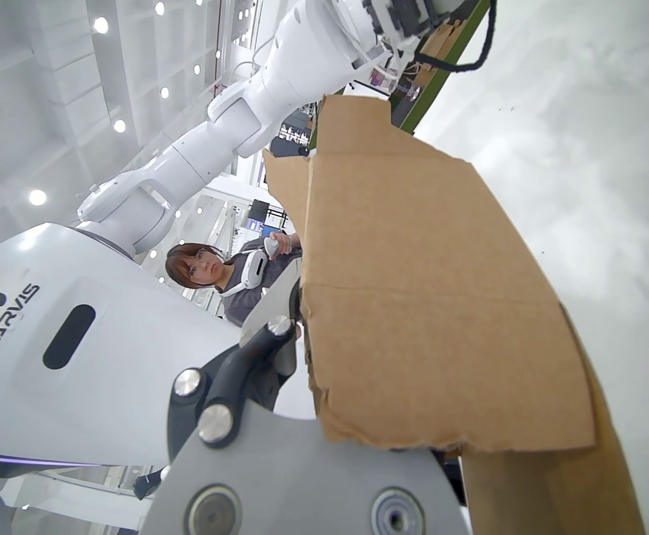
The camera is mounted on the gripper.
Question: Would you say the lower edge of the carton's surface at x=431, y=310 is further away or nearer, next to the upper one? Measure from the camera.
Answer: Nearer

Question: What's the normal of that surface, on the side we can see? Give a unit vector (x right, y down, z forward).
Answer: [0.00, -0.54, -0.84]

